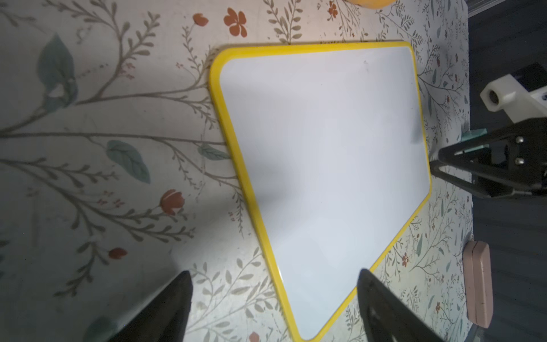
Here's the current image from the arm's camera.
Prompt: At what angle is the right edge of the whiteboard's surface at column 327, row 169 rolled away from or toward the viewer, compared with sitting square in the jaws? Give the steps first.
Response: Normal (right, down, forward): x=0.56, y=0.00, z=-0.83
Line between the fingertips: x=1.00, y=0.00, z=0.00
Result: 34° away

